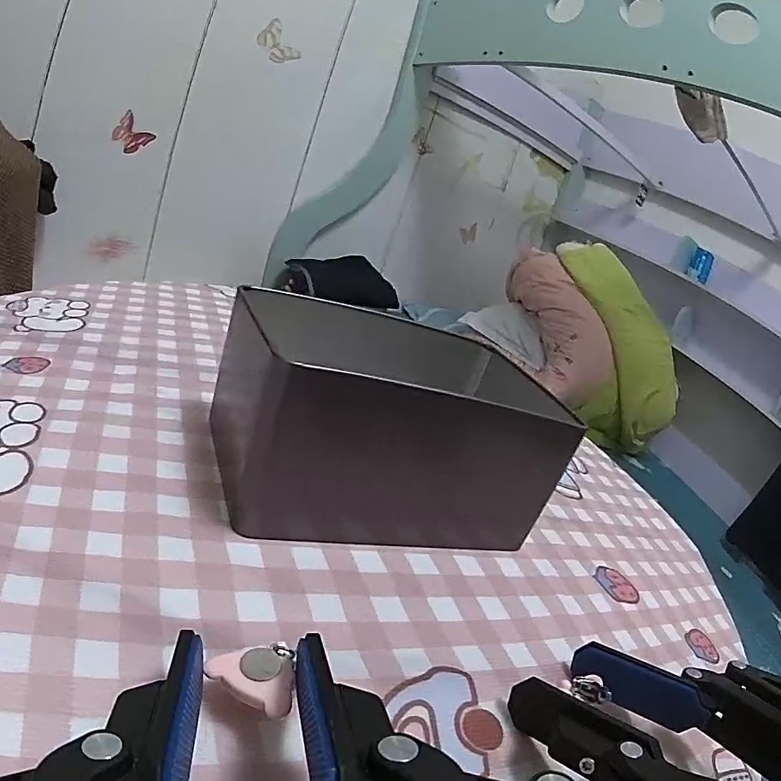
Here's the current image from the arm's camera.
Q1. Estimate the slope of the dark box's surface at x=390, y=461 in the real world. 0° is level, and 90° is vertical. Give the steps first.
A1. Normal (right, down, forward): [0.37, 0.44, -0.82]
Up: [0.34, -0.88, -0.32]
Result: 90°.

